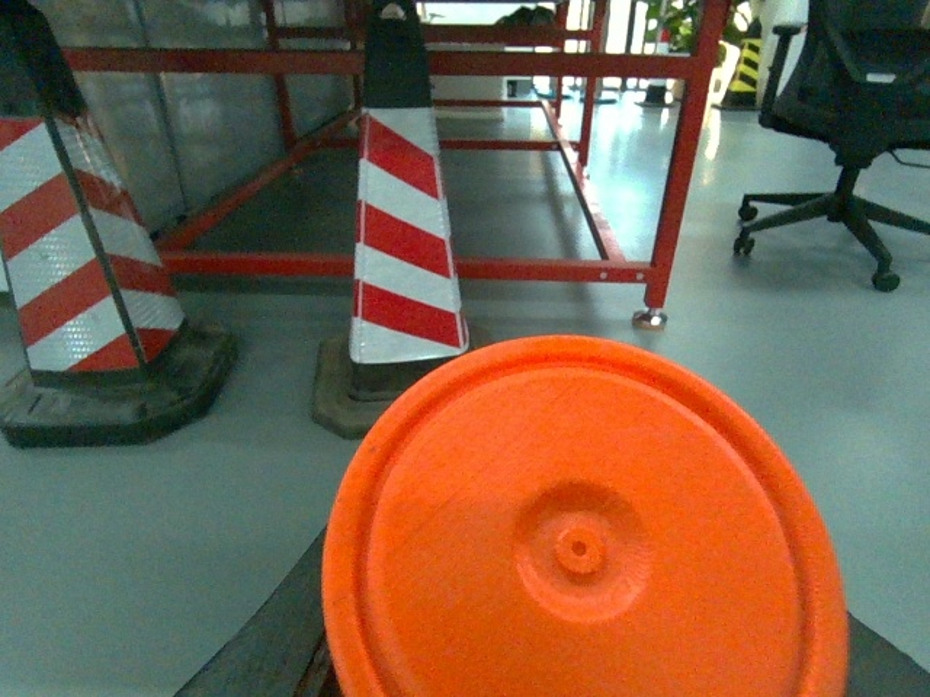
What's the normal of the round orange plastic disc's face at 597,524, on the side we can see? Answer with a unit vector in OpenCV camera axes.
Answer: [-0.06, -0.09, -0.99]
